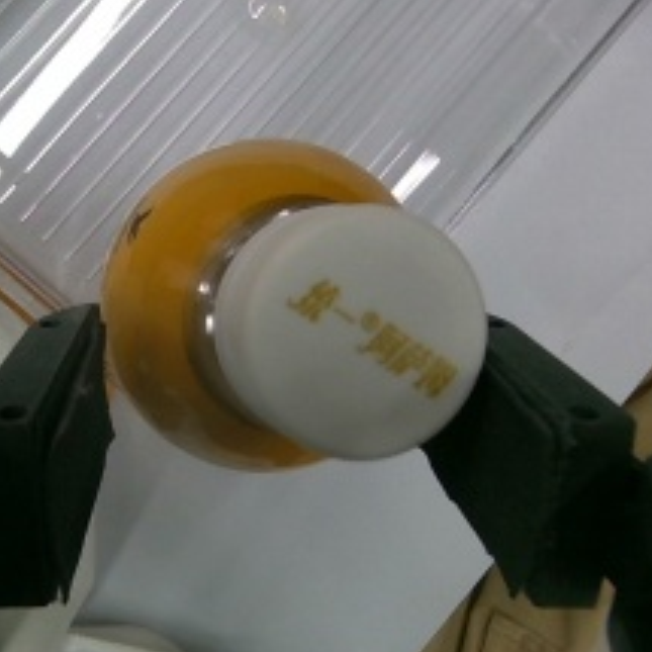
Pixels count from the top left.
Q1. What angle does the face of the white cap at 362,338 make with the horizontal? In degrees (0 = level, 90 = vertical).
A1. 3 degrees

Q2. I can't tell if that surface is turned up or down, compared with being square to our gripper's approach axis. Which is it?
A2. Up

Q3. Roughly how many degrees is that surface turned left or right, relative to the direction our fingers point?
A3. 8 degrees right

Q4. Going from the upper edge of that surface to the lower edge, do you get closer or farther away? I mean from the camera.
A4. Farther away

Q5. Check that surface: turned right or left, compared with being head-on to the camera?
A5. Right

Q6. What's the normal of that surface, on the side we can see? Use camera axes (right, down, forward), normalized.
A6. (0.32, 0.17, -0.93)

